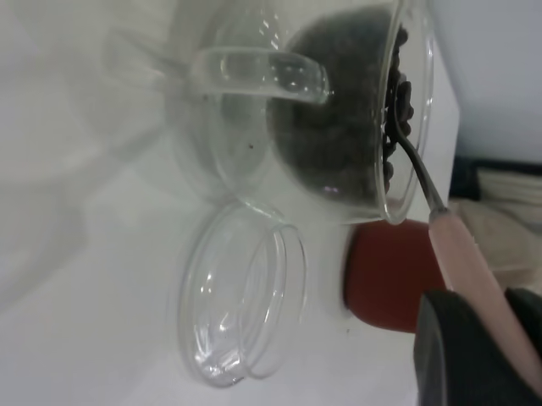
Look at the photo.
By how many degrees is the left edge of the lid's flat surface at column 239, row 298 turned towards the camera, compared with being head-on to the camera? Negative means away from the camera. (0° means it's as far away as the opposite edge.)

61

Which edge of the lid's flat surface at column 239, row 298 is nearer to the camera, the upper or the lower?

The upper edge

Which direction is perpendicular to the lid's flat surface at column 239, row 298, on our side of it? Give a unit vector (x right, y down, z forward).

x=0.88, y=0.14, z=-0.45

